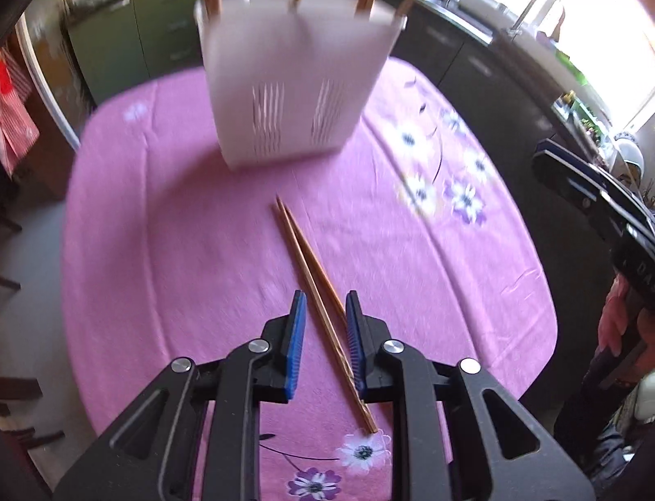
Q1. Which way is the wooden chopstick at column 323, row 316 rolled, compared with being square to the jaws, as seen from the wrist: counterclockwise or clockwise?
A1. counterclockwise

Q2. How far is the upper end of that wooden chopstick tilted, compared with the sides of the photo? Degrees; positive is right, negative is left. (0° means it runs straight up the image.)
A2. -22

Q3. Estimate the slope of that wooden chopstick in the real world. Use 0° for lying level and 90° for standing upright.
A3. 0°

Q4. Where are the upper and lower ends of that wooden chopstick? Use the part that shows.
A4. column 277, row 196 and column 374, row 432

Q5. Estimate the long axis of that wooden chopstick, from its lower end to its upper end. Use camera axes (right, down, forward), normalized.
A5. [-0.38, -0.90, 0.23]

